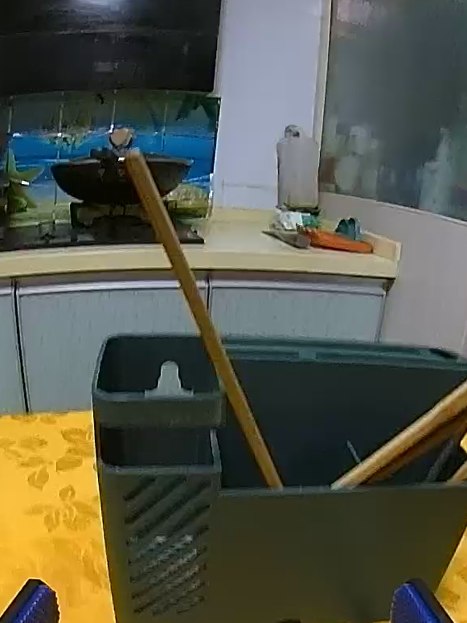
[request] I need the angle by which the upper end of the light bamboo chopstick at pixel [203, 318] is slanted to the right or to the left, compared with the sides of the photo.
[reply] 23° left
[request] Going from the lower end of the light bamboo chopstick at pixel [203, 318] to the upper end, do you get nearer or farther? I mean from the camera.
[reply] Nearer
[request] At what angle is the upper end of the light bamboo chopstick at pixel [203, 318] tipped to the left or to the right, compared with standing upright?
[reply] 24° left
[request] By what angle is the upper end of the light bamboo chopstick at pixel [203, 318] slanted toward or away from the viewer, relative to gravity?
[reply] 7° toward
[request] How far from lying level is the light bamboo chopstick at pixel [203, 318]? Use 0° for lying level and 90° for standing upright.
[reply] 65°
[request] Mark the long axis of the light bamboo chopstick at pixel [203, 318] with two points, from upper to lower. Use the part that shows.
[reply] [128, 150] and [275, 490]
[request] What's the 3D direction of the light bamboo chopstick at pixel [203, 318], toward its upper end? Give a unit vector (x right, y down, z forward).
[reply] x=-0.33, y=-0.86, z=-0.38
